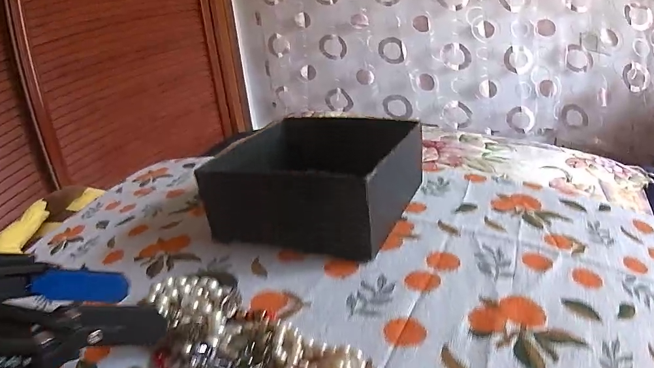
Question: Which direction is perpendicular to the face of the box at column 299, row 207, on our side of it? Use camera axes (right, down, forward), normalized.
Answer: [-0.42, 0.41, -0.81]

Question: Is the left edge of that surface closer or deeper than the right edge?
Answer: deeper

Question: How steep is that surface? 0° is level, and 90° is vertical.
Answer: 89 deg

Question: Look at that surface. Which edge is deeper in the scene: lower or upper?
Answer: the lower edge

